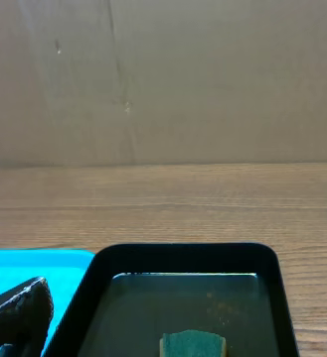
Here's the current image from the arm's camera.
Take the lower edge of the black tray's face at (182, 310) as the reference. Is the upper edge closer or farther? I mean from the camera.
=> Farther.
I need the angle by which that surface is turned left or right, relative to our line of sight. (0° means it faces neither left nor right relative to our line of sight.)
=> Left by 6°.
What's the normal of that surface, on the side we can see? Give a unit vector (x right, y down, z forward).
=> (-0.10, -0.89, -0.44)
